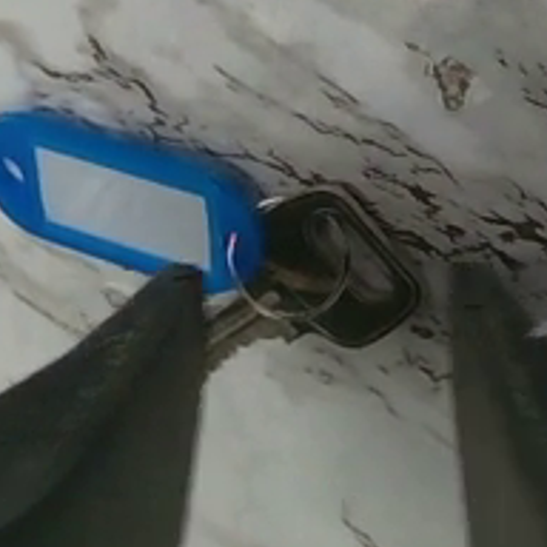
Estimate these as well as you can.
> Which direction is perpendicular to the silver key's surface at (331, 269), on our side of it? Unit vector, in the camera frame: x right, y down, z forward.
x=-0.39, y=0.48, z=-0.79
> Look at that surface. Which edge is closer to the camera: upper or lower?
Upper.
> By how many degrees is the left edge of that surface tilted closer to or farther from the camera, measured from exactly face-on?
23° farther.
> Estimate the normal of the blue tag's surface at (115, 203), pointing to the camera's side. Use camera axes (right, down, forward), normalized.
x=-0.46, y=0.55, z=-0.70
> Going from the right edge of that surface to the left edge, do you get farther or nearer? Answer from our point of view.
Farther.
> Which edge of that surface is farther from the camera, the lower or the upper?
Lower.
